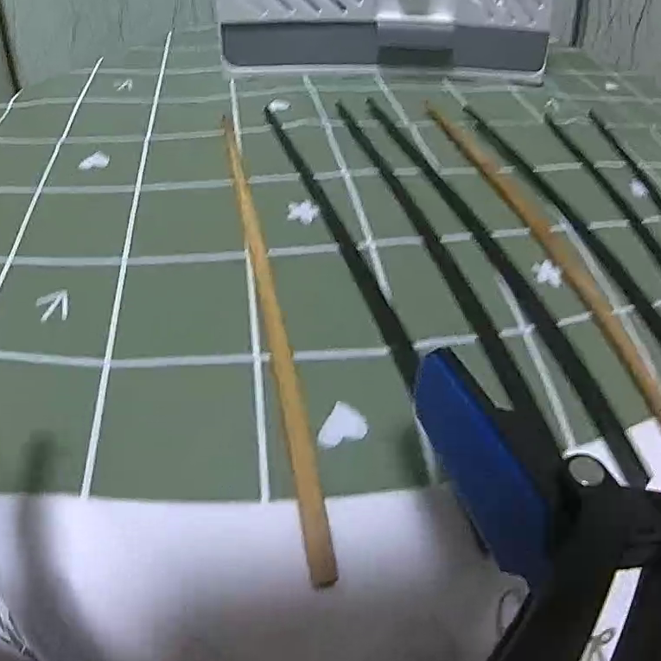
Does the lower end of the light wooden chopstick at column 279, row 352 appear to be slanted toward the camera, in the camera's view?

yes

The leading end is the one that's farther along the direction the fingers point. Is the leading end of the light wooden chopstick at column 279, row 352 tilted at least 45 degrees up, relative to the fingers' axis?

no

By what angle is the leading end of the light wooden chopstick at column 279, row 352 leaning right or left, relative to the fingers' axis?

left by 3 degrees

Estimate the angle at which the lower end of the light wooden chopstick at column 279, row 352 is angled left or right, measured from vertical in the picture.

right by 12 degrees

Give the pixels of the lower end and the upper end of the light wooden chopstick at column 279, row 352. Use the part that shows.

column 326, row 586 and column 225, row 117

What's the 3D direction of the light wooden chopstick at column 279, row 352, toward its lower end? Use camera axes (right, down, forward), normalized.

x=0.24, y=0.76, z=-0.61

